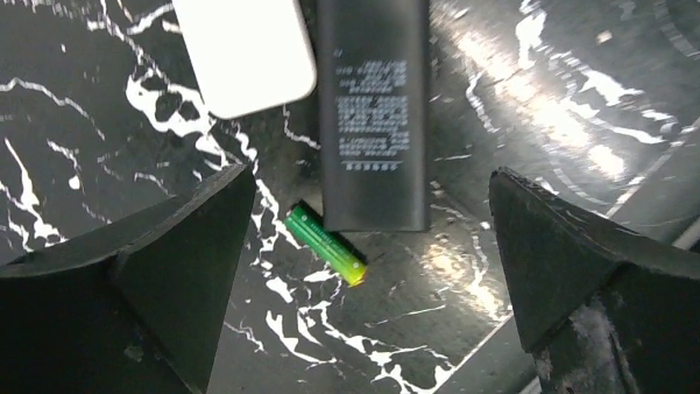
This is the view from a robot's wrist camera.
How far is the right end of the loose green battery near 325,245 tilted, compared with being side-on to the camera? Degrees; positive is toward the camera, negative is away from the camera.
-6
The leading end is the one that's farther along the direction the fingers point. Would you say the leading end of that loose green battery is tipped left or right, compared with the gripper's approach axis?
Left
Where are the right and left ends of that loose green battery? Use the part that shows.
363,280 and 288,211
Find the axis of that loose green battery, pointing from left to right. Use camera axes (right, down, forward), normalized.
x=0.74, y=0.67, z=0.07
